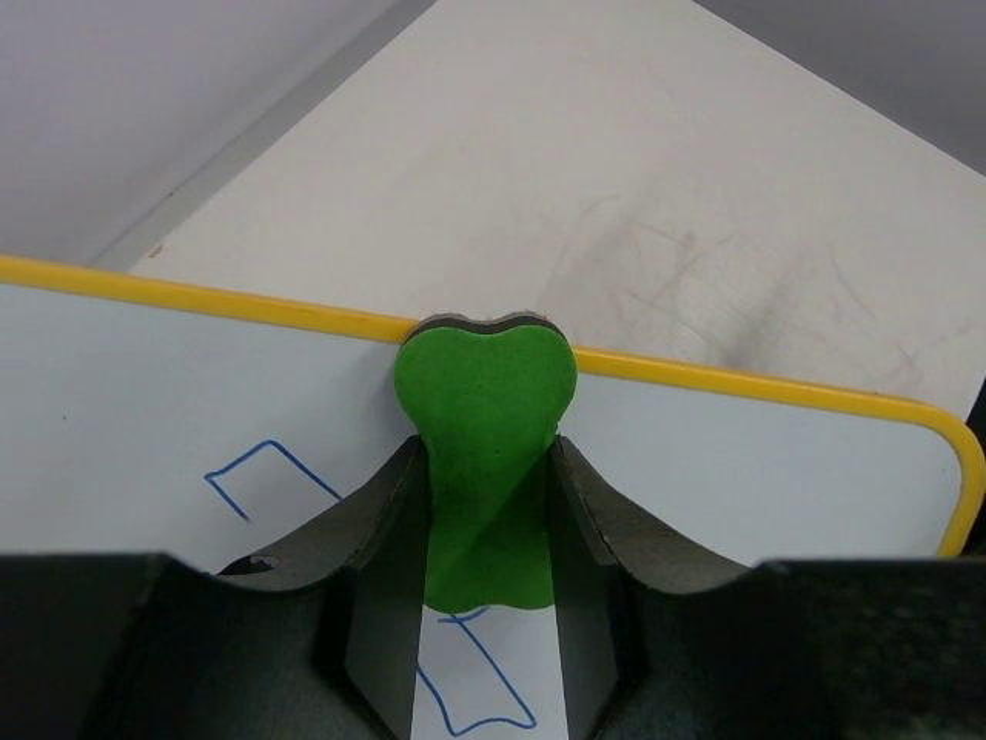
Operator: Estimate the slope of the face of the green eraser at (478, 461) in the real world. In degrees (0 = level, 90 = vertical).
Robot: 37 degrees
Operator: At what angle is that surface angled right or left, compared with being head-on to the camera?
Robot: 2 degrees right
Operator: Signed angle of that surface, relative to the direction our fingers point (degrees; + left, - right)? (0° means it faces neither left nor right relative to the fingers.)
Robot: -4
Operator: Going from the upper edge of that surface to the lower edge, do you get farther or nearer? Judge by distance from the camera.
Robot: farther
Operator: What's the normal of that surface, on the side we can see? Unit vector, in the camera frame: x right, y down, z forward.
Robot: x=0.05, y=0.31, z=-0.95
